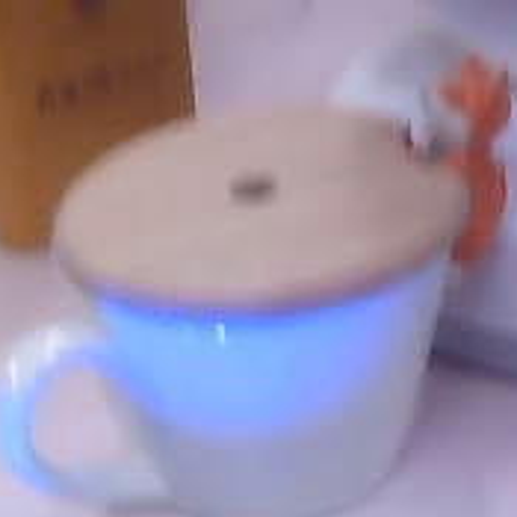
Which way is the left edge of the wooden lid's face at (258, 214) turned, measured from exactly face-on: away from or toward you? away
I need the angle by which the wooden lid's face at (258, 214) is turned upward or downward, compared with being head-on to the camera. up by 63°
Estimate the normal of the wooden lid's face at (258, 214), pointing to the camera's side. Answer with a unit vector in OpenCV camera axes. x=-0.07, y=-0.88, z=-0.48
